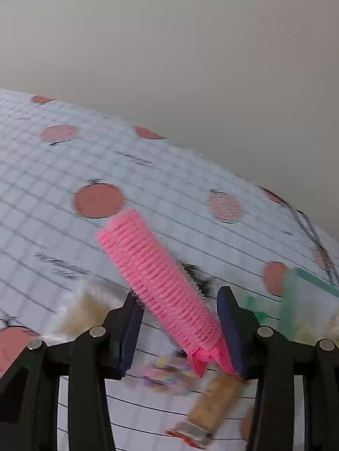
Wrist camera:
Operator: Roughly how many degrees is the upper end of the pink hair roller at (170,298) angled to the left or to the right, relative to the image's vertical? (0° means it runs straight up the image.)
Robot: 36 degrees to the left.
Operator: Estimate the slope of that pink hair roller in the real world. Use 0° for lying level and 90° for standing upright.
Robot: 17 degrees.
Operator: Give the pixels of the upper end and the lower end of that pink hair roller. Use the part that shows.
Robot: (115,215) and (230,376)
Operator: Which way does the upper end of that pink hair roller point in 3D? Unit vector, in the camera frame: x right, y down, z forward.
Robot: [-0.55, -0.84, -0.01]
